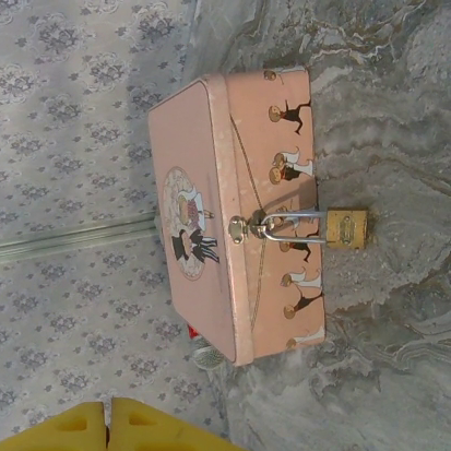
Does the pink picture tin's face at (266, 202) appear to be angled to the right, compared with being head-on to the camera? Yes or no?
yes
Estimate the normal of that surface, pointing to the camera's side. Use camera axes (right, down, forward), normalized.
[0.45, 0.09, -0.89]
